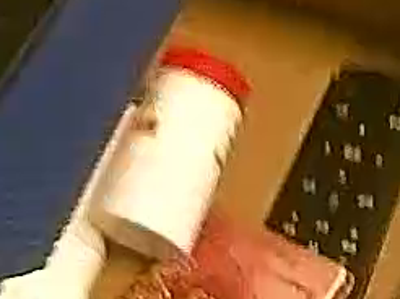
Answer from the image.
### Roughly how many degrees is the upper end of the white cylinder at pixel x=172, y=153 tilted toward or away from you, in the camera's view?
24 degrees away.

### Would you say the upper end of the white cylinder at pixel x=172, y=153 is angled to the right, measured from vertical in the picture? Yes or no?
Yes.

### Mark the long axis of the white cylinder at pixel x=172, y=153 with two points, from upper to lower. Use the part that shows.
x=215, y=55 and x=131, y=250

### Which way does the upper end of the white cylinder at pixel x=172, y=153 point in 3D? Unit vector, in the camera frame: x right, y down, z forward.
x=0.36, y=-0.83, z=0.41

